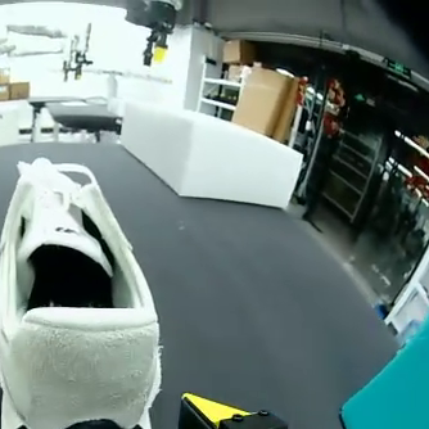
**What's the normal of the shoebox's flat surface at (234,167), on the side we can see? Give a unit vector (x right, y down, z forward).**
(0.51, 0.50, -0.70)

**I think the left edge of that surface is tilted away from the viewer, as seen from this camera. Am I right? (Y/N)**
N

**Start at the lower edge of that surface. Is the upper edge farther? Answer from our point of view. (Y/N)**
N

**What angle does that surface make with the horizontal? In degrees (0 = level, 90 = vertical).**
88°

